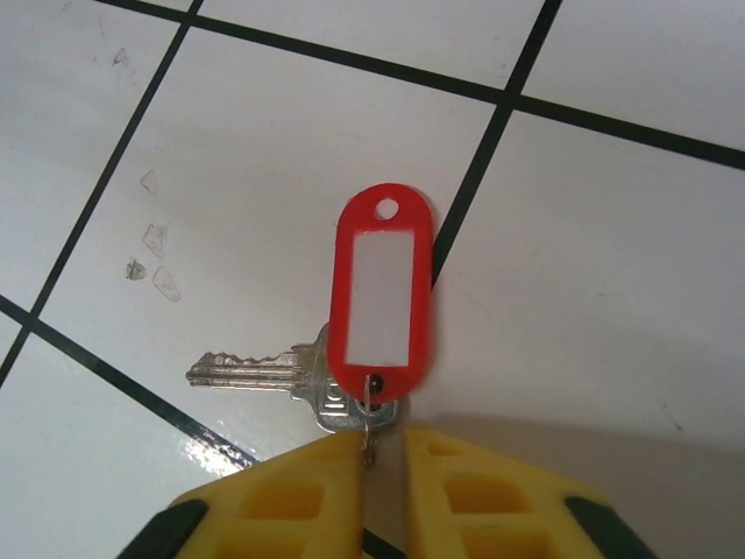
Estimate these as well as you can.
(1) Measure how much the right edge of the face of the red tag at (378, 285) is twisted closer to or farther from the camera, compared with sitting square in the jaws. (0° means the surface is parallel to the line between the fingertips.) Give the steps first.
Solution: Normal (right, down, forward): (-0.26, -0.28, -0.93)
Line between the fingertips: (1.00, -0.02, -0.01)
Result: 14° closer
